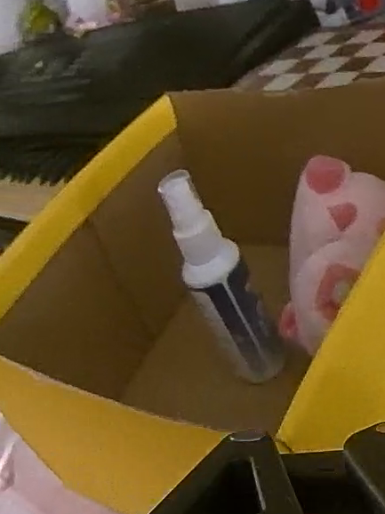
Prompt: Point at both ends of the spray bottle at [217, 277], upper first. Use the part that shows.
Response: [172, 173] and [270, 377]

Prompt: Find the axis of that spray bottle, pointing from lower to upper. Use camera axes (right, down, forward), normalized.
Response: x=-0.44, y=-0.83, z=-0.35

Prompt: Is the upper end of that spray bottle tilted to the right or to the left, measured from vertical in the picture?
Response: to the left

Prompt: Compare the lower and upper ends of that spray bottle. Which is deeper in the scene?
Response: the lower end

